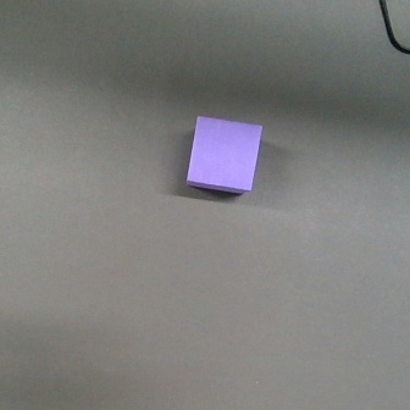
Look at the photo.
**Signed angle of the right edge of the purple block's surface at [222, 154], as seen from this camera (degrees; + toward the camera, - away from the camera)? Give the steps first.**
Normal (right, down, forward): [0.05, -0.03, -1.00]
Result: -5

